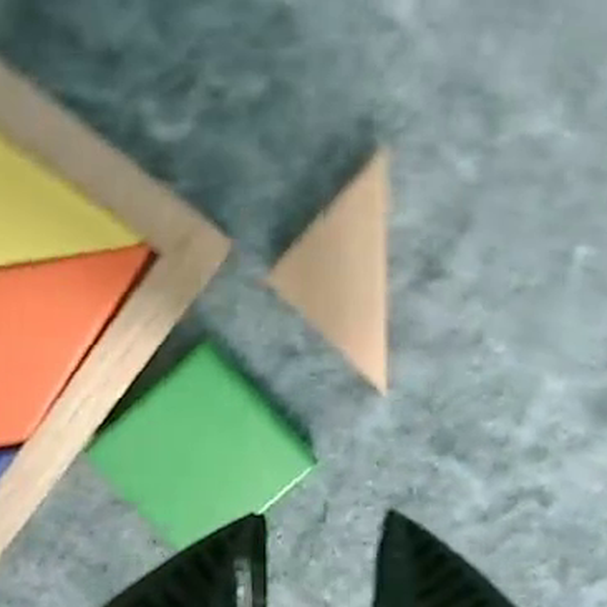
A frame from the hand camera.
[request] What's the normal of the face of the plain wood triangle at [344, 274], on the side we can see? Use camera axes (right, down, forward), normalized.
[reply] [-0.03, 0.15, -0.99]
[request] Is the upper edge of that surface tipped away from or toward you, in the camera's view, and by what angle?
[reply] Toward by 7°
